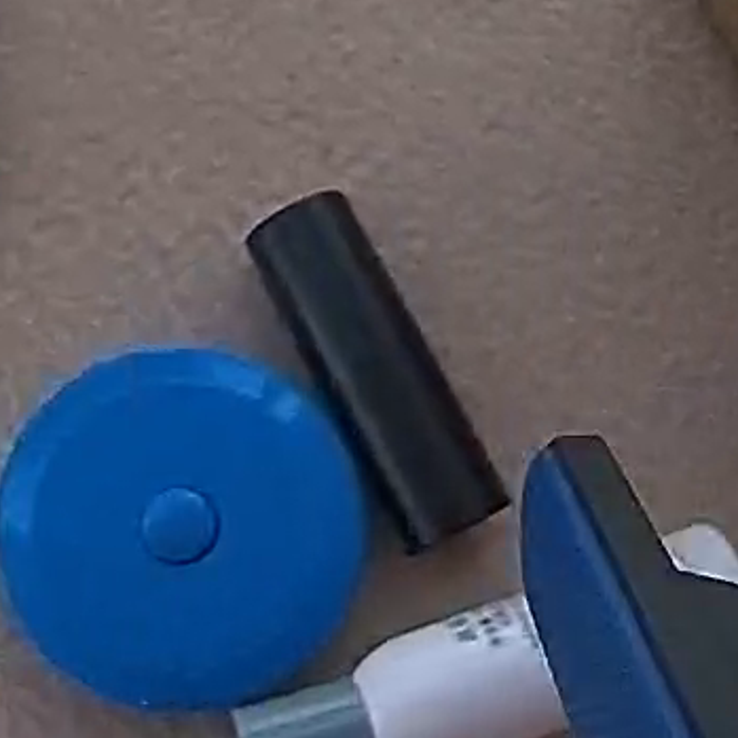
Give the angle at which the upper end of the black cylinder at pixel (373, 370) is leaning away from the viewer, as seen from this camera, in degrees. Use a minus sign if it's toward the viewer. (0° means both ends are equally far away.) 8
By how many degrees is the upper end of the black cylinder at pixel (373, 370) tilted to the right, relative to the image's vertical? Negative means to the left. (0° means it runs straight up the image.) -30
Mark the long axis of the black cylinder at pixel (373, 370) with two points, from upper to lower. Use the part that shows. (279, 208) and (467, 531)
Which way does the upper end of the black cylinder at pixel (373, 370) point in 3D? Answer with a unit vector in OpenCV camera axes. (-0.50, -0.86, 0.13)
